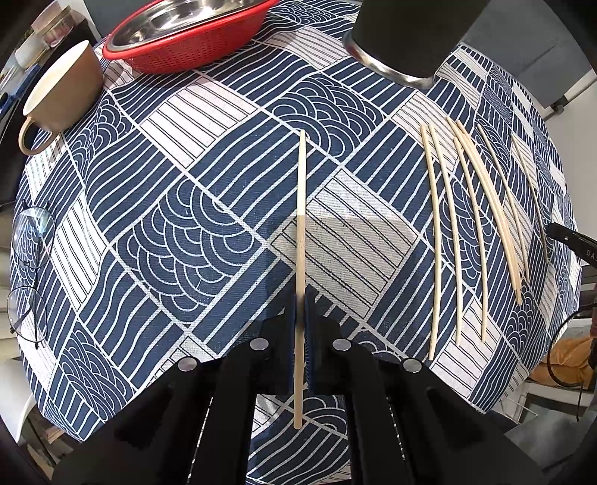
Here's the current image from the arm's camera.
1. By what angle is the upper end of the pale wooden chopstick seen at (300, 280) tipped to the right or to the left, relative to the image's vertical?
right by 1 deg
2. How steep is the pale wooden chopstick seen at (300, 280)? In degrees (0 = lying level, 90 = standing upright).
4 deg
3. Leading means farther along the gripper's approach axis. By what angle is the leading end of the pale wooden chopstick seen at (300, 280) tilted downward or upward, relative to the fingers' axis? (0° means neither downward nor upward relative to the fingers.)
up by 61 deg
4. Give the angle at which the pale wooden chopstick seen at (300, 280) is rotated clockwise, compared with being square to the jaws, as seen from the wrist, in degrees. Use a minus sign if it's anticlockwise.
1
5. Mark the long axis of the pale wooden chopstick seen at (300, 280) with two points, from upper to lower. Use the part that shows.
(302, 130) and (297, 429)
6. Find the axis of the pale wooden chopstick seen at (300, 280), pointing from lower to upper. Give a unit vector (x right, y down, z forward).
[0.01, -0.97, 0.24]
